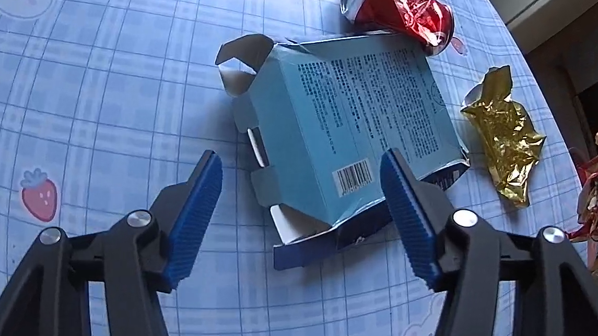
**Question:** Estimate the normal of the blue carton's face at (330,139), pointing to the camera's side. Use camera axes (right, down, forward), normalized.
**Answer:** x=0.47, y=-0.12, z=-0.87

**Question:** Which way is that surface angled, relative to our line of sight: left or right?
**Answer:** Right.

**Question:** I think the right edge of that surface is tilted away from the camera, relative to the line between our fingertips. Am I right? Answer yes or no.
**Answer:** Yes.

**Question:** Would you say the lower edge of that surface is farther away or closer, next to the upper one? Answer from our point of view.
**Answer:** Closer.

